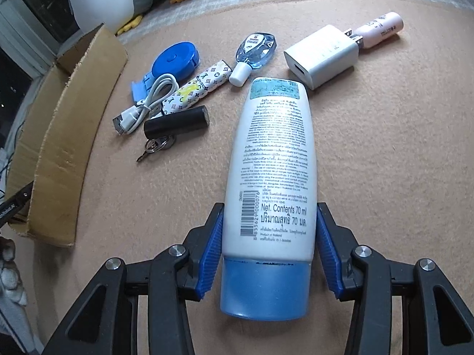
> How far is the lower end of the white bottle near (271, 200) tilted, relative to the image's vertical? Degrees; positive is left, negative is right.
4
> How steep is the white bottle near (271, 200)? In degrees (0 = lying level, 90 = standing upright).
4°
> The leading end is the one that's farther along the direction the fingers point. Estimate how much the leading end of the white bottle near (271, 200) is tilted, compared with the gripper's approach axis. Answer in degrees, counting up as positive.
49
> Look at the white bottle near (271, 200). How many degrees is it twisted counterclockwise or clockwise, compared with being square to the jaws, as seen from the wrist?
Clockwise by 5°
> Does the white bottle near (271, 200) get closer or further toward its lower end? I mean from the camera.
Closer
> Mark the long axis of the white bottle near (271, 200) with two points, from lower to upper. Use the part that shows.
(263, 320) and (278, 78)
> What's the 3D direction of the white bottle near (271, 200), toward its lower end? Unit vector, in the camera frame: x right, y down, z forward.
(-0.12, 0.94, -0.32)
